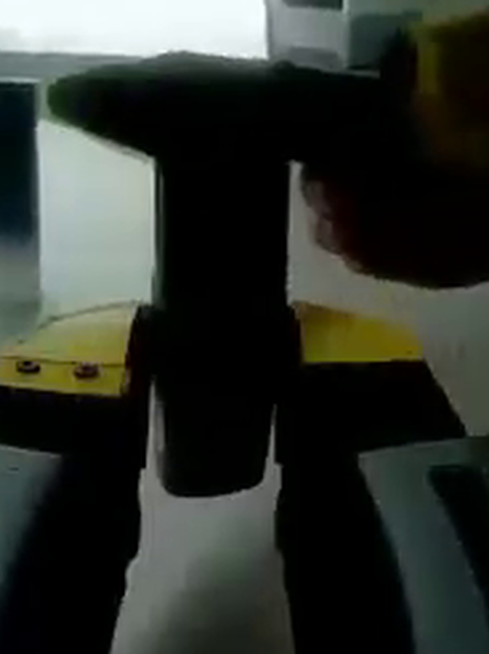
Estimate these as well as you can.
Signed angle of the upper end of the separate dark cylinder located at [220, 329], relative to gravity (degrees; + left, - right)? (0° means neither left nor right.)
1
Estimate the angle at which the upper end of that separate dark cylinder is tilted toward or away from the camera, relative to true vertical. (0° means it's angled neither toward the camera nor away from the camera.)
away by 6 deg
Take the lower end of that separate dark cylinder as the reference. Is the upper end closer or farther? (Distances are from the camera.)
closer
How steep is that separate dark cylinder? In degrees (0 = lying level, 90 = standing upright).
84 deg
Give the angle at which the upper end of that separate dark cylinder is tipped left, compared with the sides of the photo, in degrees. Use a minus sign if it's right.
-1
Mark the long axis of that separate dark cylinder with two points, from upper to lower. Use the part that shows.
[222, 158] and [214, 497]
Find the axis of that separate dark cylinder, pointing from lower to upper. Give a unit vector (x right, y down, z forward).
(0.02, -0.93, -0.38)
